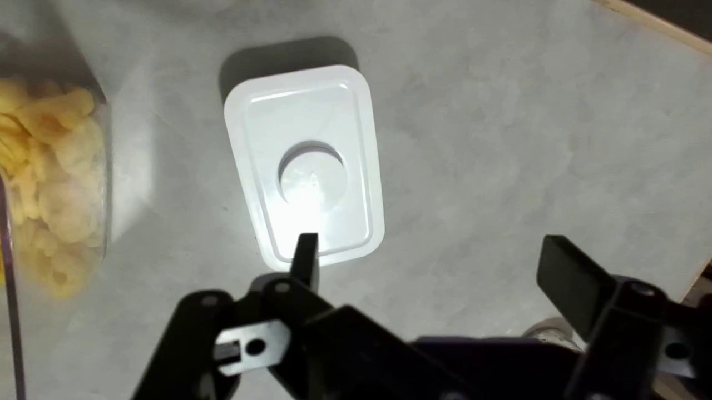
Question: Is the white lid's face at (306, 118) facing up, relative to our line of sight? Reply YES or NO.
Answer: NO

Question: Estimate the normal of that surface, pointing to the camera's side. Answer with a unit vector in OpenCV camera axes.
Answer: (0.15, 0.46, -0.87)

